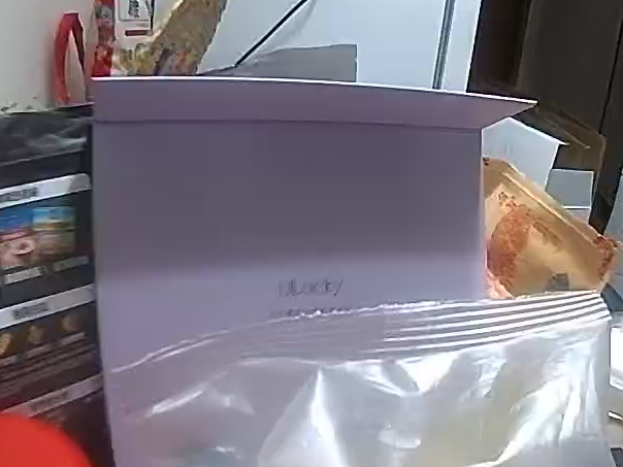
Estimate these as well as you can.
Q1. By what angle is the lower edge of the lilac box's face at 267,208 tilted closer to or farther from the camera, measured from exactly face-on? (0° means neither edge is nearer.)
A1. closer by 4°

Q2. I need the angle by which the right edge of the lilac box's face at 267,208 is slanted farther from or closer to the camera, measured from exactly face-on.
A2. farther by 14°

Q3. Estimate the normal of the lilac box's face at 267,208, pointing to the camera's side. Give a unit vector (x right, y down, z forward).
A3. x=0.31, y=-0.03, z=-0.95

